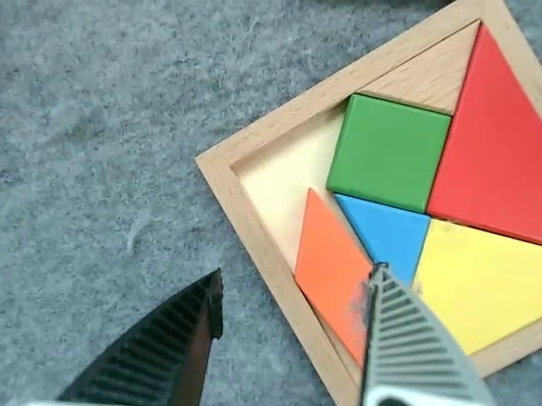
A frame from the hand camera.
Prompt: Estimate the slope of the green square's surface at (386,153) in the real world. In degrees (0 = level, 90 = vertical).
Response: 1°

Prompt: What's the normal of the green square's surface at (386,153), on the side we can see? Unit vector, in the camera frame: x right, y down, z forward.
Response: [-0.04, -0.04, -1.00]

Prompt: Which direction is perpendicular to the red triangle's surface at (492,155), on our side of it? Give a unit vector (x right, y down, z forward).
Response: [-0.01, -0.04, -1.00]

